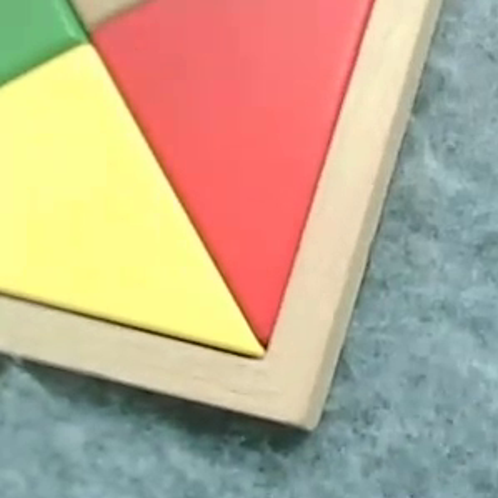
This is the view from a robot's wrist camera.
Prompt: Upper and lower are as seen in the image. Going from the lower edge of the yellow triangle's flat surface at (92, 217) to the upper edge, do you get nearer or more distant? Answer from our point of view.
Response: More distant.

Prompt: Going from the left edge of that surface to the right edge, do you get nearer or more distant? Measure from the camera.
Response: Nearer.

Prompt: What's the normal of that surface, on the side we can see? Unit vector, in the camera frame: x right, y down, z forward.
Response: (-0.34, -0.31, -0.89)

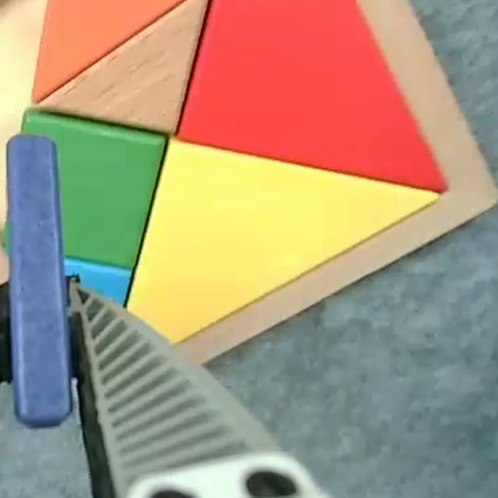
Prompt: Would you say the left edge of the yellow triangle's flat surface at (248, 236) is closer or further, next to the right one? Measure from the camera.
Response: Closer.

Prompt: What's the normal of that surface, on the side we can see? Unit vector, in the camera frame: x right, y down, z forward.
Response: (0.24, 0.40, -0.89)

